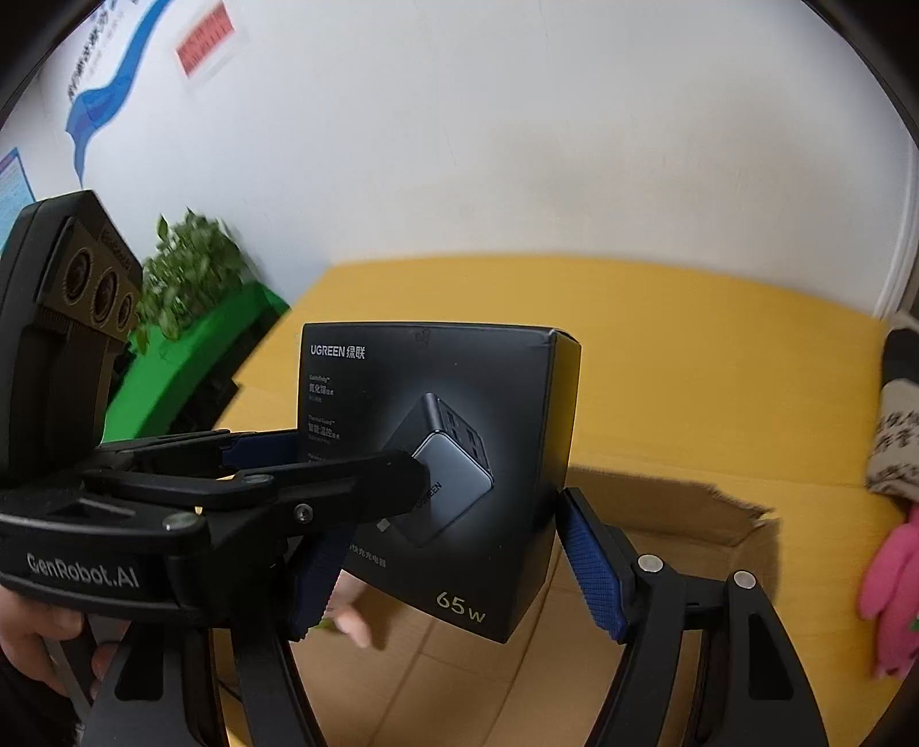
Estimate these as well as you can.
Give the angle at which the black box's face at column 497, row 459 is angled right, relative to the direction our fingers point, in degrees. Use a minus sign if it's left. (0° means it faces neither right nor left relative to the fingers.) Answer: -27
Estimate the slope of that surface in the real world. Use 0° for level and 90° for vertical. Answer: 40 degrees
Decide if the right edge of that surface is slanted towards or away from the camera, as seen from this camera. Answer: towards the camera
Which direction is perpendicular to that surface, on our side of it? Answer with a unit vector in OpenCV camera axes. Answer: (-0.42, -0.06, -0.91)
